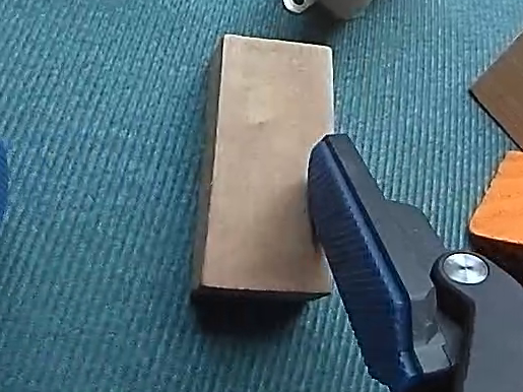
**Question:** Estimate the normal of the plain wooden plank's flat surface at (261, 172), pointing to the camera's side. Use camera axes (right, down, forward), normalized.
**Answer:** (0.24, -0.25, -0.94)

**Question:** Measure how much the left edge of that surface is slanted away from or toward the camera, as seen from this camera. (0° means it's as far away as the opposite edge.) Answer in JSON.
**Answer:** {"direction": "toward", "degrees": 14}

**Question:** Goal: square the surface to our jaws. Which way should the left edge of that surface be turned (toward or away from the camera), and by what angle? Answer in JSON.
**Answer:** {"turn": "away", "degrees": 4}

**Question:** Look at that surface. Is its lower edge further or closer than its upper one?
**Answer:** Closer.

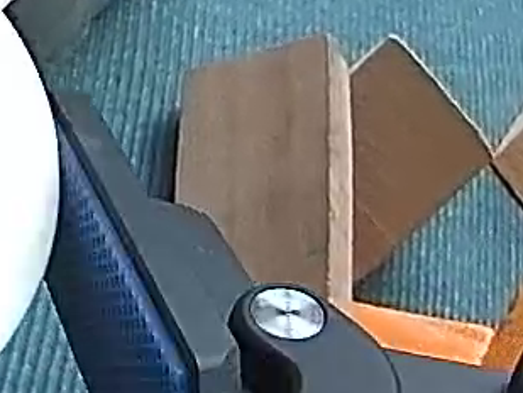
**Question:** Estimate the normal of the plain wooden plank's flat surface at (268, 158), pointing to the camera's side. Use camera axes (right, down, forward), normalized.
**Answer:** (-0.35, -0.37, -0.86)

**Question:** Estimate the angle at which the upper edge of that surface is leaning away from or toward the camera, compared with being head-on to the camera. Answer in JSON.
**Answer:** {"direction": "away", "degrees": 25}

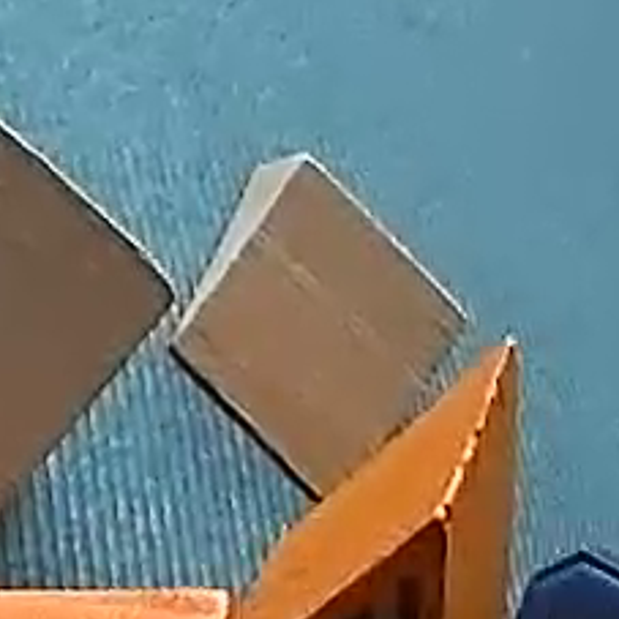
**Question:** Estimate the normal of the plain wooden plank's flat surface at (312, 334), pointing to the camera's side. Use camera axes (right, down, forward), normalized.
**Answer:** (0.28, -0.02, -0.96)

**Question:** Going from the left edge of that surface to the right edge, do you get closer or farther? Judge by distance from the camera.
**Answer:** Farther.

